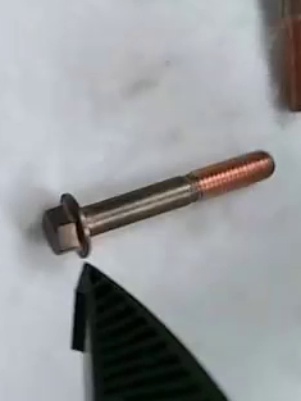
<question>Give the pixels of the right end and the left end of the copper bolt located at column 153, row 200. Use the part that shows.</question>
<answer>column 273, row 159 and column 46, row 236</answer>
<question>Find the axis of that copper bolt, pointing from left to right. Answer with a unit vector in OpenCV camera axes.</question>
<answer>x=0.86, y=-0.31, z=0.40</answer>
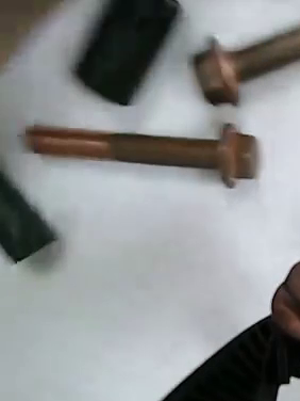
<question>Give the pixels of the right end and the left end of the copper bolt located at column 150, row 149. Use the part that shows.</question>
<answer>column 257, row 158 and column 25, row 140</answer>
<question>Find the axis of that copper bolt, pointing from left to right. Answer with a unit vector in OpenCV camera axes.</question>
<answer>x=0.91, y=0.06, z=-0.41</answer>
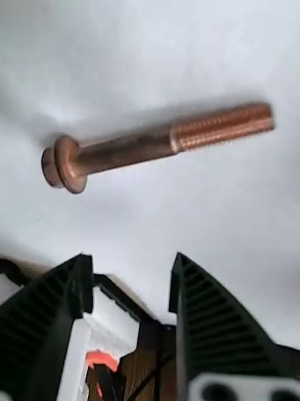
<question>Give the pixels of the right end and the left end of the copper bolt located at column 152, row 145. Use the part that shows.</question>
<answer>column 271, row 114 and column 43, row 172</answer>
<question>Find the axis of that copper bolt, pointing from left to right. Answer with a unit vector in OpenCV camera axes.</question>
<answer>x=0.94, y=-0.19, z=-0.27</answer>
